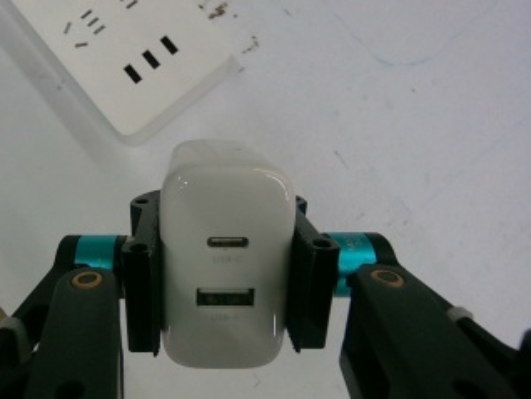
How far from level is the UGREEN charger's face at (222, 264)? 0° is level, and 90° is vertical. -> 16°
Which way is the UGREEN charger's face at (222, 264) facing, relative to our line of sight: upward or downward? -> down
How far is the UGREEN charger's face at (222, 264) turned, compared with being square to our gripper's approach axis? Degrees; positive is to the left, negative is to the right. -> 1
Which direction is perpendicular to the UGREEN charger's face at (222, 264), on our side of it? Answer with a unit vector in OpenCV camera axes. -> x=0.23, y=0.23, z=-0.95
